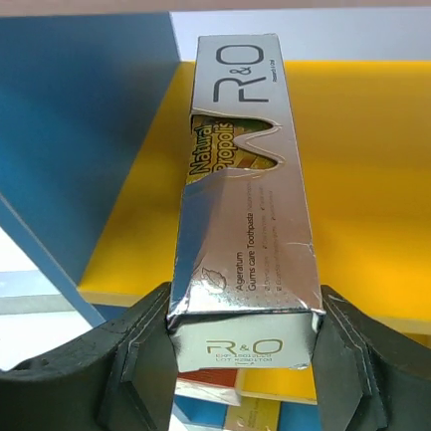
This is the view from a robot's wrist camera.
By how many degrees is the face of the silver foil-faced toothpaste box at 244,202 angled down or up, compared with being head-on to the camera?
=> 44 degrees up
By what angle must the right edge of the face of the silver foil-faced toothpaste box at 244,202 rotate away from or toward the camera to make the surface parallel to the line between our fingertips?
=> Turn it 1 degree away from the camera
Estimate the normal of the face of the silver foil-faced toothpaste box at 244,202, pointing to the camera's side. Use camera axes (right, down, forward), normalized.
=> (-0.07, -0.67, -0.74)
